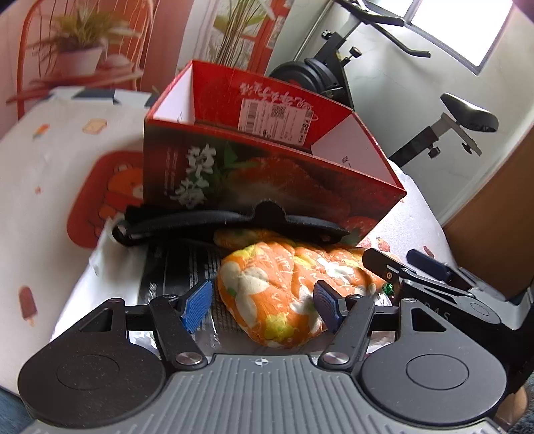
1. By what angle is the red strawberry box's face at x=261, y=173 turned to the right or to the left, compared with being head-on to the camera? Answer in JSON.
{"direction": "right", "degrees": 2}
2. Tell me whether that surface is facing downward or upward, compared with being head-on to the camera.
down
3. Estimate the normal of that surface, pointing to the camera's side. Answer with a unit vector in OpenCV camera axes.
x=0.04, y=0.75, z=-0.66
